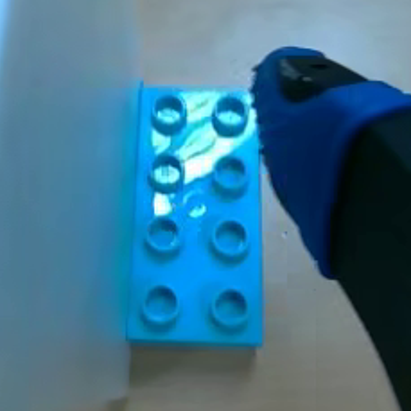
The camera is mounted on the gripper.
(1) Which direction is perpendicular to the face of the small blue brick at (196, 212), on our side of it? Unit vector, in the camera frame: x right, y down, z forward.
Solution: [0.09, -0.16, -0.98]
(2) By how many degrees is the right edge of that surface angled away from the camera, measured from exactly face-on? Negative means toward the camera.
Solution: 5
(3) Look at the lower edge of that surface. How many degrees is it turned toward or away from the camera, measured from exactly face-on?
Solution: 9 degrees toward the camera
